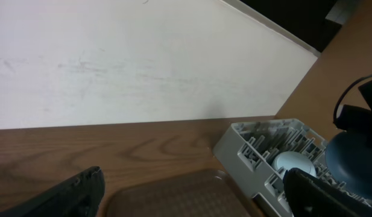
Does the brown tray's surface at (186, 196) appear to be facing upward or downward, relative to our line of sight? Up.
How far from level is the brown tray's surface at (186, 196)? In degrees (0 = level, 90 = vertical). 2°.
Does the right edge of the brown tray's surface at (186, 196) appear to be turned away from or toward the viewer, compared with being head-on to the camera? Away.
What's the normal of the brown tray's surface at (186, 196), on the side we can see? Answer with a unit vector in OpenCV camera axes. x=0.39, y=-0.79, z=-0.47
